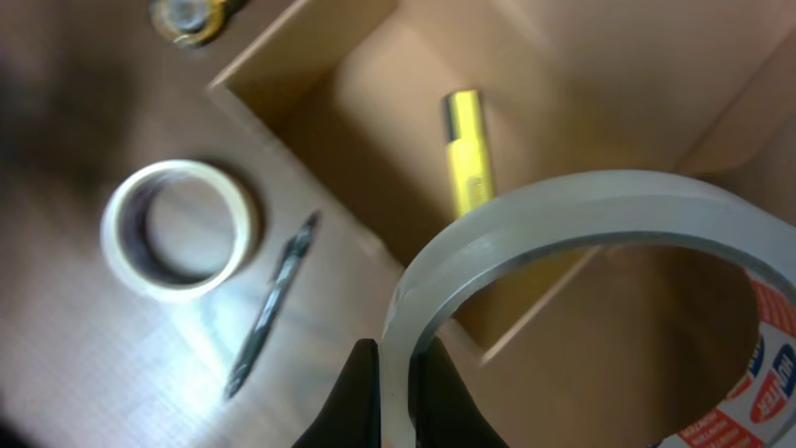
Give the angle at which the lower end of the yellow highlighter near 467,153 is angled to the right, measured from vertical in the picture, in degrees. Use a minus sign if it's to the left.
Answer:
7
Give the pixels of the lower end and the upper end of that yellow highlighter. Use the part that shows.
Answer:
475,214 and 459,90
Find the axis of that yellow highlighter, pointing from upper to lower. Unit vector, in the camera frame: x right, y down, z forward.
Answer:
[0.12, 0.99, -0.01]
